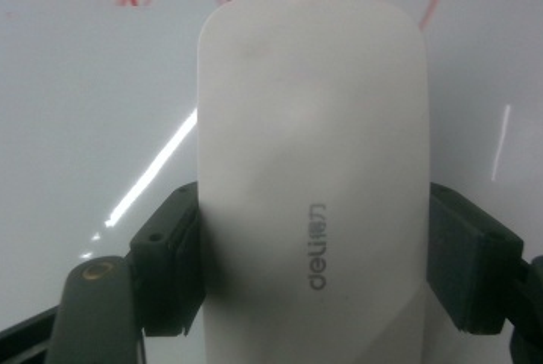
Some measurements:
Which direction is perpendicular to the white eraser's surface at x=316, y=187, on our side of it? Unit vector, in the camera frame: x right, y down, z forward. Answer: (-0.01, 0.02, -1.00)
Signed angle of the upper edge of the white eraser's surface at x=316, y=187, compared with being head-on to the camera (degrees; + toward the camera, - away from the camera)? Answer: 2
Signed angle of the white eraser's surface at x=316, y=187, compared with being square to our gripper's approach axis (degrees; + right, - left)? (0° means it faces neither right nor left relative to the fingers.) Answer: 1
